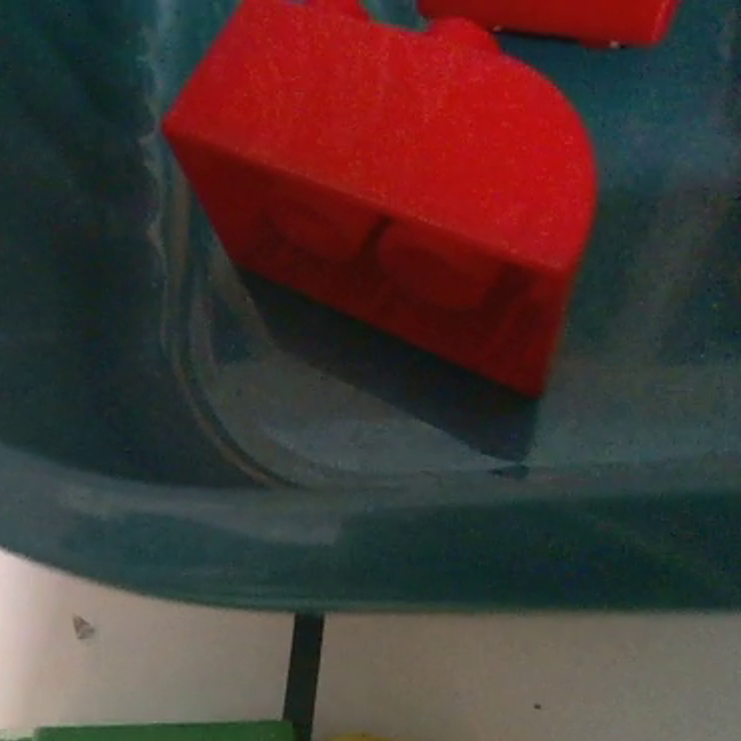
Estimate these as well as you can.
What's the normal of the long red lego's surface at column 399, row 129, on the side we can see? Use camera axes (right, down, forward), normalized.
x=-0.11, y=-0.36, z=-0.93
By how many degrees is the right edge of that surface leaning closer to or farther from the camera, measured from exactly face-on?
Closer by 7°.
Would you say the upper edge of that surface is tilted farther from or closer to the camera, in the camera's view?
Farther.
